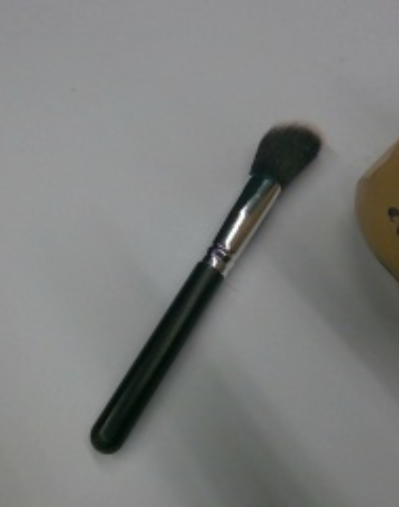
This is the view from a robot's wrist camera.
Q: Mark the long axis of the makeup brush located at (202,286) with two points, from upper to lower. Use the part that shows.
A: (303,125) and (98,451)
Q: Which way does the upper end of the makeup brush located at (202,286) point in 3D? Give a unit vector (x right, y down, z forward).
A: [0.51, -0.78, 0.36]
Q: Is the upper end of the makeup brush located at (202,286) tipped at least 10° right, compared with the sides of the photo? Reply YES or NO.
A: YES
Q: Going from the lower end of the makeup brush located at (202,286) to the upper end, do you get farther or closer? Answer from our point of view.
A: Farther
